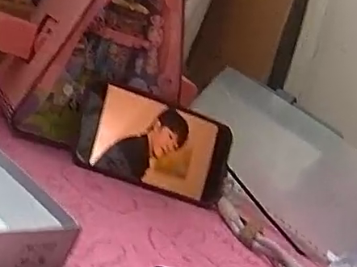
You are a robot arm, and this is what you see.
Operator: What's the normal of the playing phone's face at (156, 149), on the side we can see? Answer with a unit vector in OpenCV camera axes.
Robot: [0.46, 0.02, -0.89]
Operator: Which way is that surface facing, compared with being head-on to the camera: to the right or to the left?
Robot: To the right.
